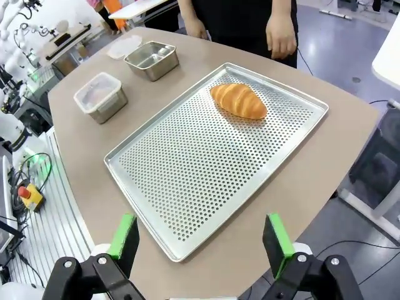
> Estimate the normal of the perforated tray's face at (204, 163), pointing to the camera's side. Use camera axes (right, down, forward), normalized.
(-0.29, -0.58, -0.76)
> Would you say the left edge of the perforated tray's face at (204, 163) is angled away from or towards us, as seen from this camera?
Away from us
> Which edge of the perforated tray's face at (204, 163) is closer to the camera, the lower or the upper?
The lower edge
